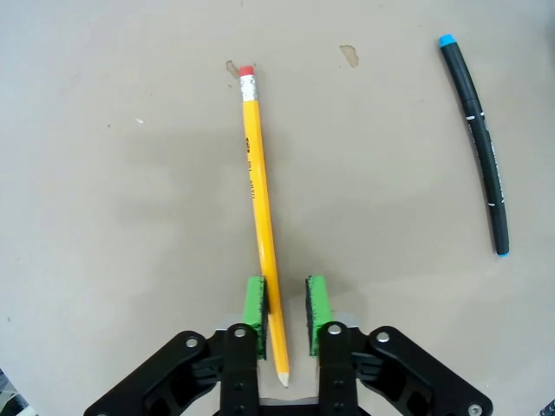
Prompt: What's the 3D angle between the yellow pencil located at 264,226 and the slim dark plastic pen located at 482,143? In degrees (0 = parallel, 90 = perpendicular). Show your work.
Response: Ends: upper 245,66; lower 286,386
Axis, lower to upper (right, down, forward): x=-0.12, y=-0.98, z=-0.16
Other ends: upper 445,35; lower 503,256
Other axis, lower to upper: x=-0.37, y=-0.91, z=-0.18
Result: 15 degrees.

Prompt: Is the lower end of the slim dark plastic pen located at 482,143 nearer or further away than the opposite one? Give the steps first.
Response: Ends: lower 503,256; upper 445,35
Axis, upper to lower (right, down, forward): x=0.37, y=0.91, z=0.18
Result: Further away.

